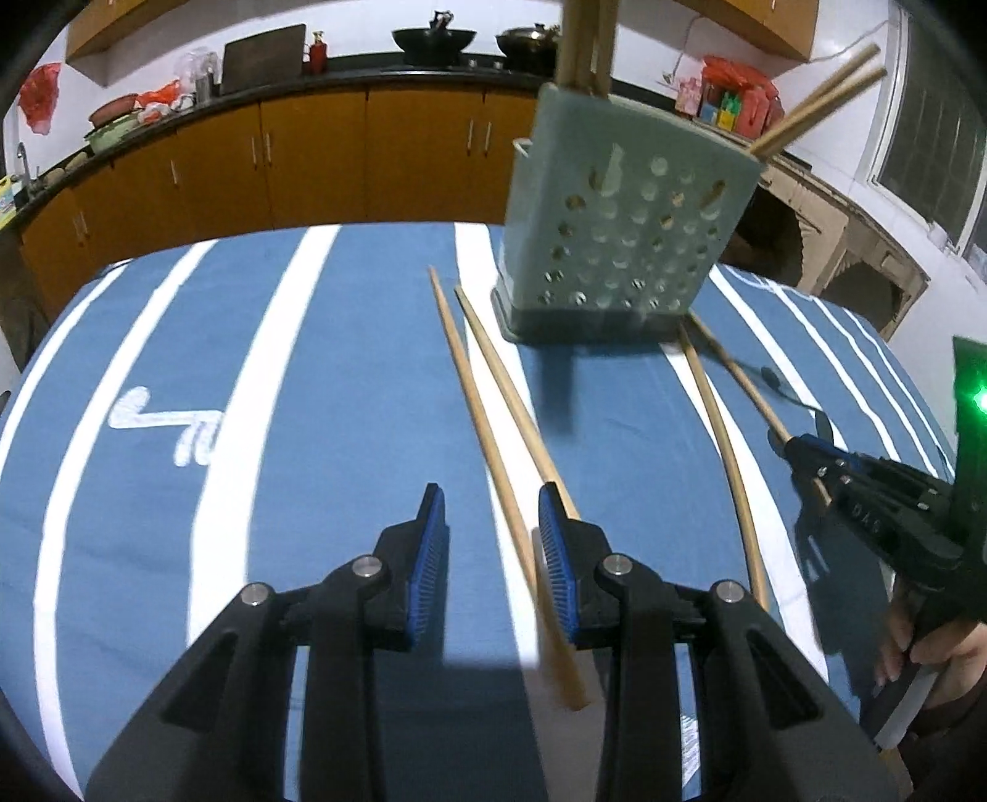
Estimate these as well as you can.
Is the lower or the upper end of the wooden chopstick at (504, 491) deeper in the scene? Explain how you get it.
Ends: lower (582, 708); upper (430, 268)
Axis, upper to lower (right, down, forward): x=0.29, y=0.77, z=-0.58
Result: The upper end.
